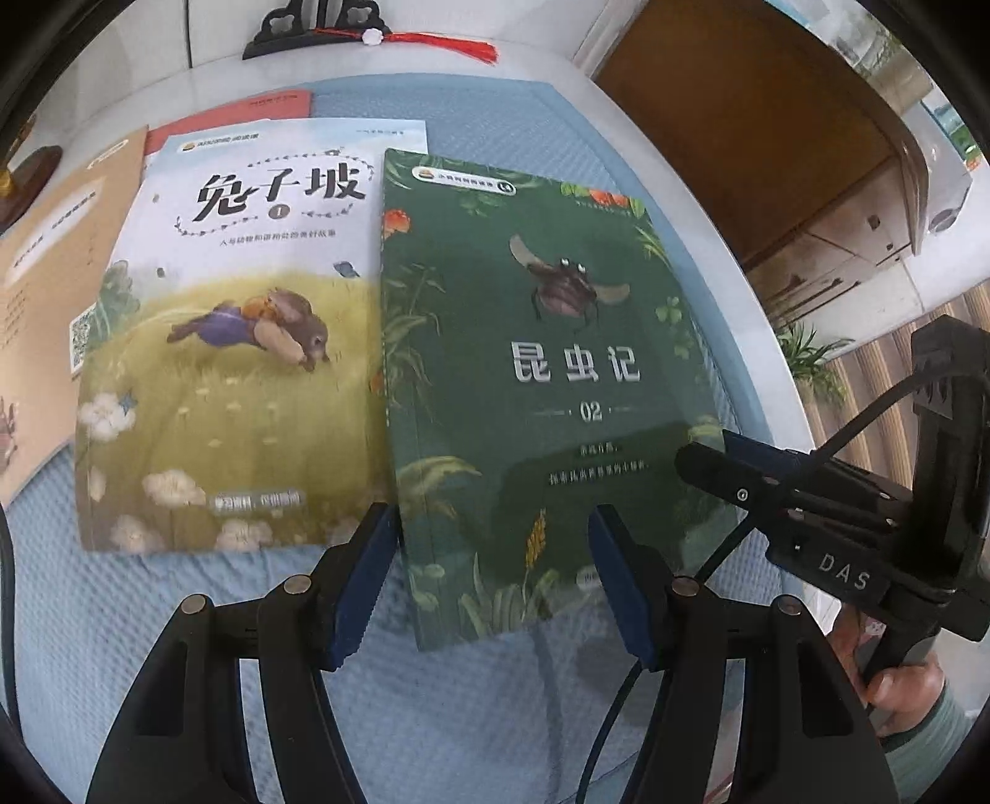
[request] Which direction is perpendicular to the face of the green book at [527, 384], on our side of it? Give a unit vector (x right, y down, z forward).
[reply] x=0.34, y=-0.28, z=-0.90
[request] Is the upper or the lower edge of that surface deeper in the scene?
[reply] Upper.
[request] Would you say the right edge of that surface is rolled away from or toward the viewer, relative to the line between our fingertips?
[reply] Away.
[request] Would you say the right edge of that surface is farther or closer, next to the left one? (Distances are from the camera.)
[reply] Farther.
